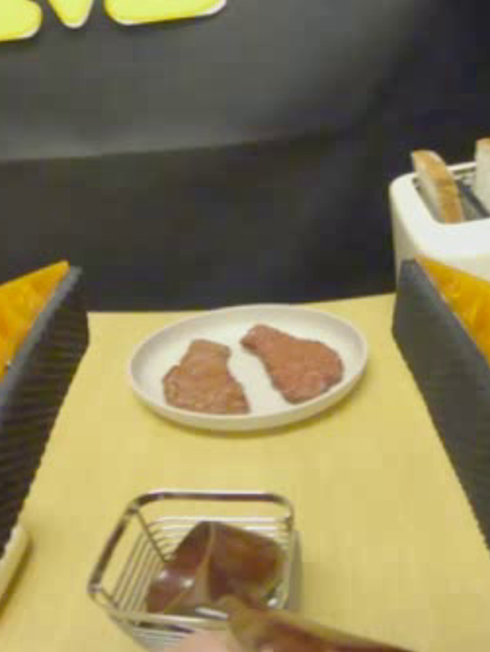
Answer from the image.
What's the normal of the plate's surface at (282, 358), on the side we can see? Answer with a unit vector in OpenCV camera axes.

[-0.18, -0.82, -0.54]

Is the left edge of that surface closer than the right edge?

no

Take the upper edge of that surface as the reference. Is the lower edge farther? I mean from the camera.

no

